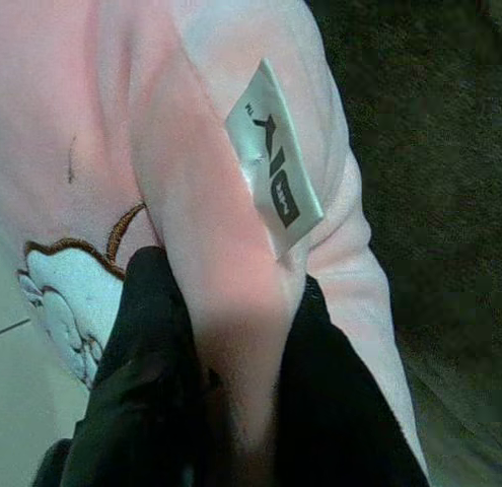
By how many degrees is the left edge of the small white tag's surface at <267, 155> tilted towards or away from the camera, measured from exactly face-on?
23 deg away
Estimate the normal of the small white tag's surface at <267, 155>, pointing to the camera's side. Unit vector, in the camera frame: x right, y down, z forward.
(-0.42, -0.01, -0.91)
